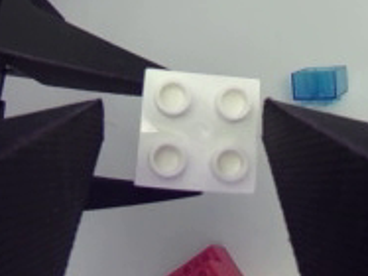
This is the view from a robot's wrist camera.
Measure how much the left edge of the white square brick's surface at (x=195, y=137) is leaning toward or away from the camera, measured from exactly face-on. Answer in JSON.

{"direction": "away", "degrees": 1}

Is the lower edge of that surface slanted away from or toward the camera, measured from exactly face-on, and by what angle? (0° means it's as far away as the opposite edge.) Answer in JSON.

{"direction": "away", "degrees": 5}

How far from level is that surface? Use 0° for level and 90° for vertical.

39 degrees.

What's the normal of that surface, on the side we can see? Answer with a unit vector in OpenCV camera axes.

(-0.04, 0.09, -0.99)

